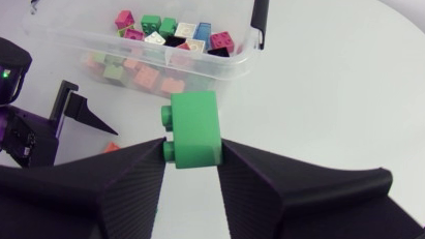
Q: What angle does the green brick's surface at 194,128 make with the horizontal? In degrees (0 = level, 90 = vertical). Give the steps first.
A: Normal (right, down, forward): (0.07, -0.14, -0.99)
Up: (0.00, -0.31, -0.95)
Result: 10 degrees
